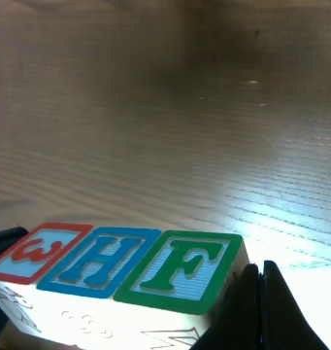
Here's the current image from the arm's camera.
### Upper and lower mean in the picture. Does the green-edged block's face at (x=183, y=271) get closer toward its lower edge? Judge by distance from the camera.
Yes

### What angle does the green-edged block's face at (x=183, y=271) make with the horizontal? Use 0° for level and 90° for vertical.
66 degrees

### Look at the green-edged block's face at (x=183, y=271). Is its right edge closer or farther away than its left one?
Closer

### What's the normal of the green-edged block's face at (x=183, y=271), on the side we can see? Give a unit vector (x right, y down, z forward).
[-0.27, -0.84, -0.48]

